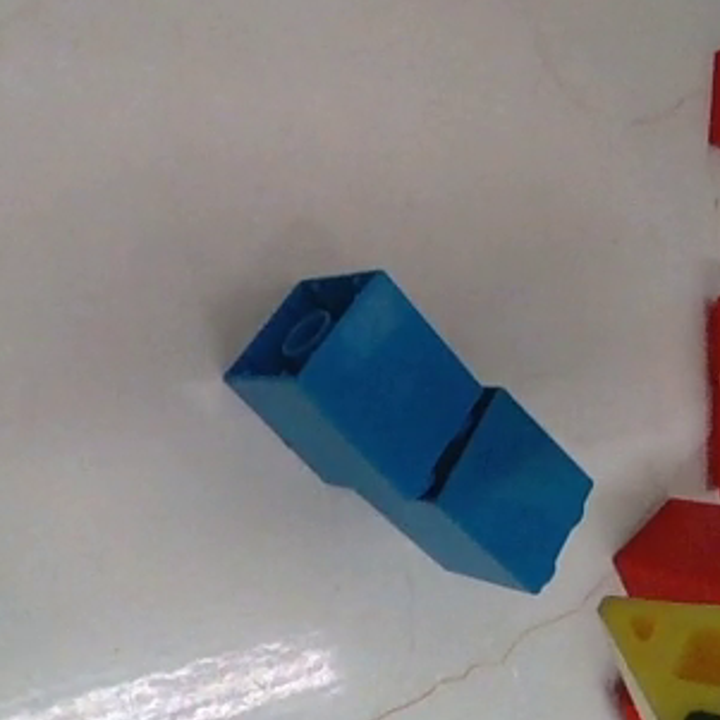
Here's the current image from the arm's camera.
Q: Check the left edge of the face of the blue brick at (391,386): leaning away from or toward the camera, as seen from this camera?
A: Toward.
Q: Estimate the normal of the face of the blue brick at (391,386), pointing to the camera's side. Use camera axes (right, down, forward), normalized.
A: (0.57, 0.01, -0.82)
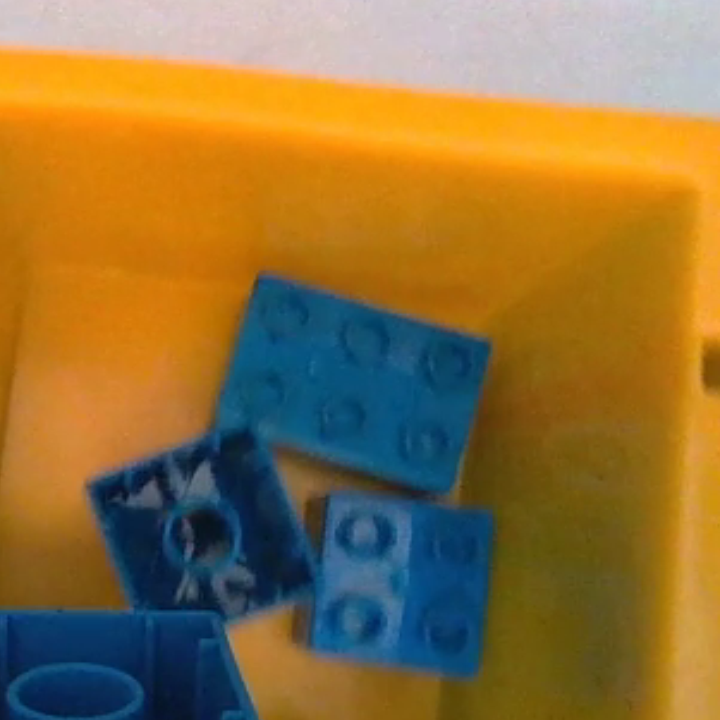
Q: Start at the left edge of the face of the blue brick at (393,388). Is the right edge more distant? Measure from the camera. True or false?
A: True.
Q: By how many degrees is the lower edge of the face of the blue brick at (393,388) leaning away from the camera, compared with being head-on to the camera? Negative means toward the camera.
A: -8
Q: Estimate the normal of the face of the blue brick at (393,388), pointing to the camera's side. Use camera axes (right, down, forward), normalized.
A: (0.22, -0.16, -0.96)
